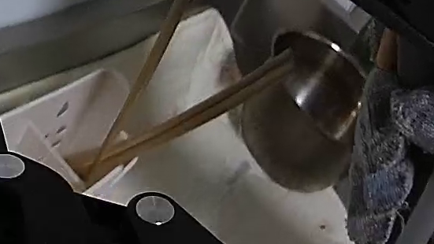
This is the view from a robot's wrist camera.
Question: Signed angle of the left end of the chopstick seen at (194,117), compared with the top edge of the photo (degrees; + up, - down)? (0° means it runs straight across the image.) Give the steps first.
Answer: Ends: left (89,167); right (293,58)
Result: -28

